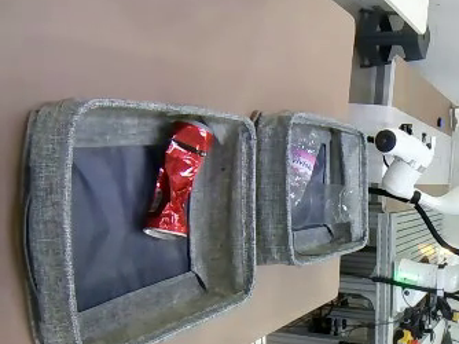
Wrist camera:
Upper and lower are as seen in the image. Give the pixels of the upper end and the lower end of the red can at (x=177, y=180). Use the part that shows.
(x=197, y=122) and (x=160, y=238)
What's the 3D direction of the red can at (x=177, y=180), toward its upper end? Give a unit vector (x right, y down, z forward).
(0.28, -0.93, 0.21)
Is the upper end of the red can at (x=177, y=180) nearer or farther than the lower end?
farther
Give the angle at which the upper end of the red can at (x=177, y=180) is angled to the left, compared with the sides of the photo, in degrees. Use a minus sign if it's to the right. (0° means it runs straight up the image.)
-18
